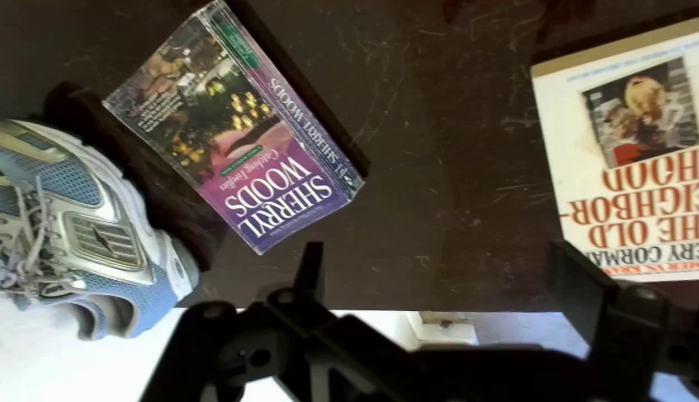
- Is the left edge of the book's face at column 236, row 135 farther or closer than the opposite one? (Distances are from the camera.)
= farther
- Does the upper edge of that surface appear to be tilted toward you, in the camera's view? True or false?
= true
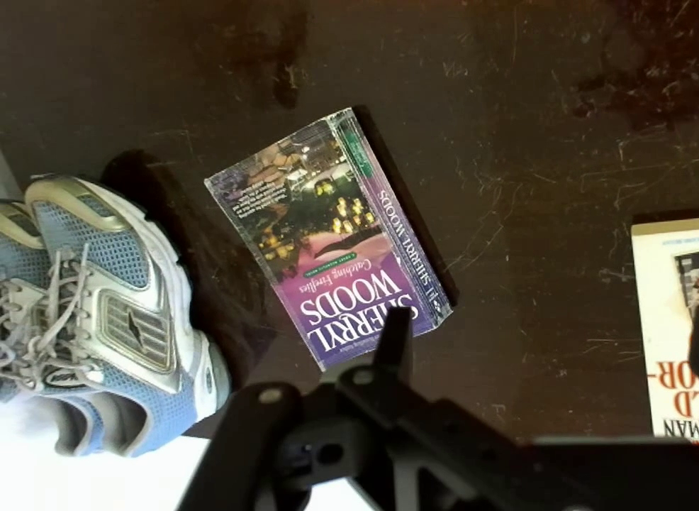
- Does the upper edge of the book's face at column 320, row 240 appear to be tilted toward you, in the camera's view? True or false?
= true
